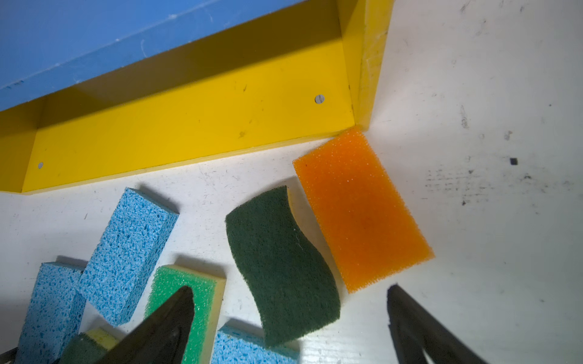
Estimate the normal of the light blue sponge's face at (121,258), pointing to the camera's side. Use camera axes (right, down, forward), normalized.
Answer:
(-0.26, -0.21, -0.94)
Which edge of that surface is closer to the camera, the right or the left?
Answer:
the right edge
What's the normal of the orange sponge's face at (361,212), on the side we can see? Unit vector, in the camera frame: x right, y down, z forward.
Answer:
(-0.28, -0.21, -0.94)
